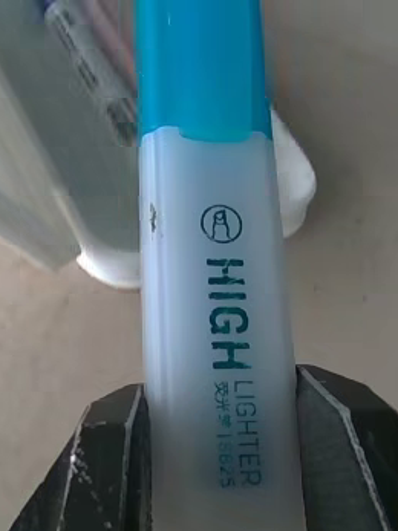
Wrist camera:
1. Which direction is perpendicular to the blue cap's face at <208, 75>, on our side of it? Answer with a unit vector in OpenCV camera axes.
(0.11, -0.37, -0.92)
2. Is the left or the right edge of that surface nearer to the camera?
the left edge
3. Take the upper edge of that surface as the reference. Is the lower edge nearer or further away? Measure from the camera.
nearer
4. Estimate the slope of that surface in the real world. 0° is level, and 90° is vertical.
17°
